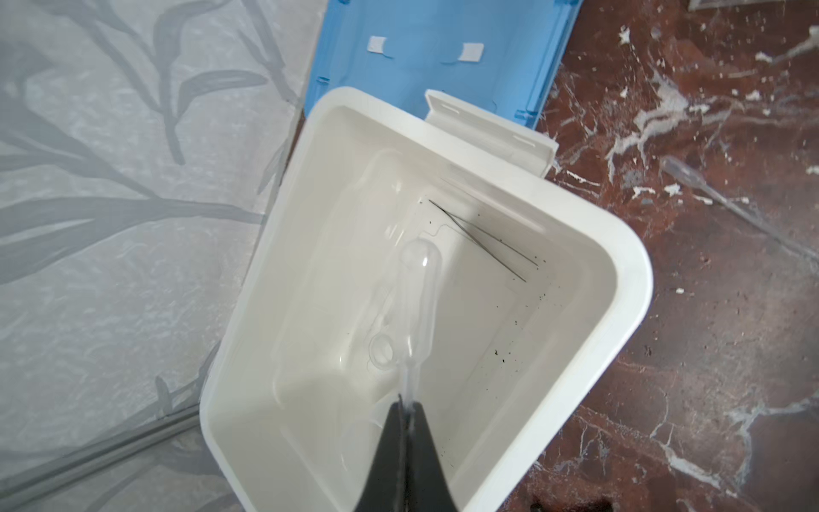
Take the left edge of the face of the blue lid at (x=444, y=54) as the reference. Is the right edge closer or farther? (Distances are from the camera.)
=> closer
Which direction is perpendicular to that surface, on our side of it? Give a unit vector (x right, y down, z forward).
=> [-0.45, -0.01, -0.89]
